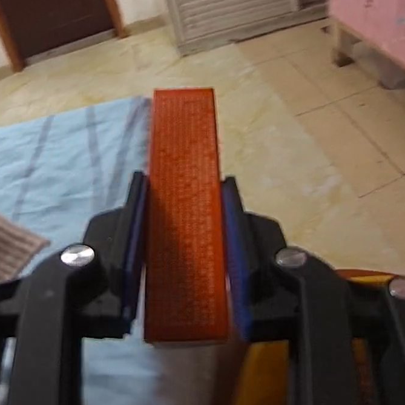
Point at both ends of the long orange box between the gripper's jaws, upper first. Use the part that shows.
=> (x=180, y=88) and (x=188, y=344)
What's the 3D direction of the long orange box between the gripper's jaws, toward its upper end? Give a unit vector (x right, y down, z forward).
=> [-0.05, -0.92, 0.40]
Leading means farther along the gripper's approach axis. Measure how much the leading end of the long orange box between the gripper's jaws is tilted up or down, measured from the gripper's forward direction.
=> 36° up
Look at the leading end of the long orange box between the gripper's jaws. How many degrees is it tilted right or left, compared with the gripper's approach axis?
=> 2° left
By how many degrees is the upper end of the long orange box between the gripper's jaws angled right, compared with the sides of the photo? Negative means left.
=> -2
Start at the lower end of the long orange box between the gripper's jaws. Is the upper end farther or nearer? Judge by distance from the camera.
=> farther
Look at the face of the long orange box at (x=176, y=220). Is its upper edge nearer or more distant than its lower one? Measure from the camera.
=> more distant
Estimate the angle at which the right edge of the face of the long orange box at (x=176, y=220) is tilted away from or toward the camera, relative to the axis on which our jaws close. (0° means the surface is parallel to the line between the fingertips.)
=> 1° toward the camera
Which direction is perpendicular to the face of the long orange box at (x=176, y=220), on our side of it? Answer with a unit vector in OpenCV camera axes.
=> [0.03, -0.40, -0.92]
